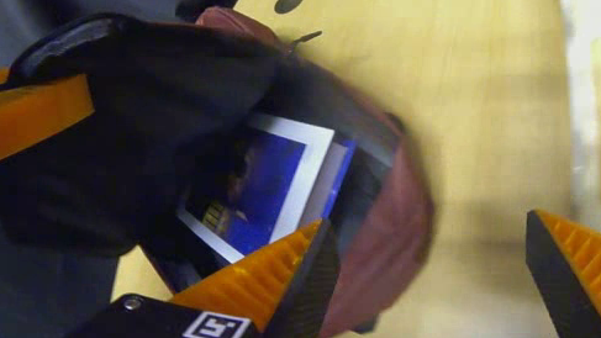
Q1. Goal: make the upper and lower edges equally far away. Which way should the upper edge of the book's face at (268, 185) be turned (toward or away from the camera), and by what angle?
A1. turn it 10 deg toward the camera

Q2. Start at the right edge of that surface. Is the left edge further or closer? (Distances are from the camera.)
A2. further

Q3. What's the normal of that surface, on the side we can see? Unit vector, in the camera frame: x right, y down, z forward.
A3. x=-0.60, y=-0.16, z=-0.78

